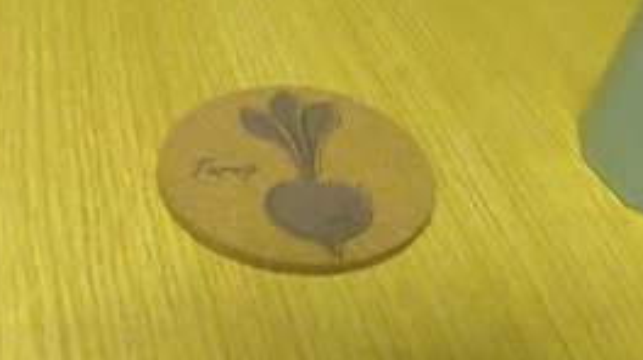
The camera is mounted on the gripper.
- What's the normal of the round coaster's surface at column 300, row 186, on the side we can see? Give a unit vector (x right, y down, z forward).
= (0.15, -0.72, -0.68)
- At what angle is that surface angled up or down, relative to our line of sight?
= Up by 46°
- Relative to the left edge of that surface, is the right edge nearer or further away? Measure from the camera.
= Further away
